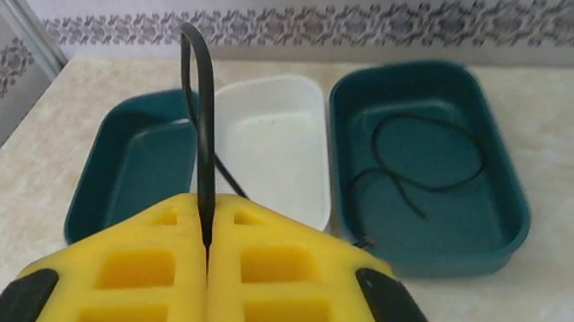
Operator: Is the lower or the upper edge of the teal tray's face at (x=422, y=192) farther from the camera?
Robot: The upper edge.
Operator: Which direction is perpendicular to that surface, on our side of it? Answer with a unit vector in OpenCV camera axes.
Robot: [-0.22, -0.56, -0.80]
